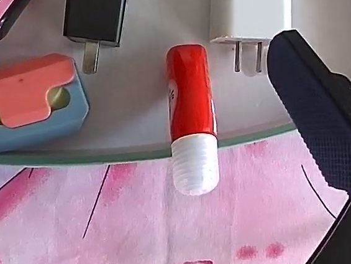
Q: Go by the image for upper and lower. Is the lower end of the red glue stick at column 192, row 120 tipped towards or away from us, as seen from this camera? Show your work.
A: Ends: lower column 194, row 196; upper column 187, row 44
Axis, upper to lower (right, down, forward): x=0.03, y=0.94, z=-0.35
Result: Towards.
